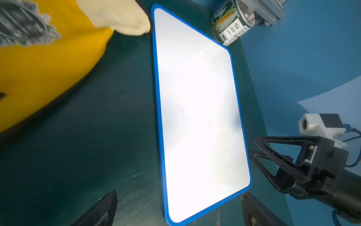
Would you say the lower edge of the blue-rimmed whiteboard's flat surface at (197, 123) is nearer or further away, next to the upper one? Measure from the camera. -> nearer
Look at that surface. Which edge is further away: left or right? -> right
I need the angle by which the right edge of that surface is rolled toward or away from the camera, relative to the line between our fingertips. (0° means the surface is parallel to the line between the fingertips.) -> away by 35°
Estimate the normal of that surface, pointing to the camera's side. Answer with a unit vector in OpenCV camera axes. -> (0.58, -0.22, -0.79)
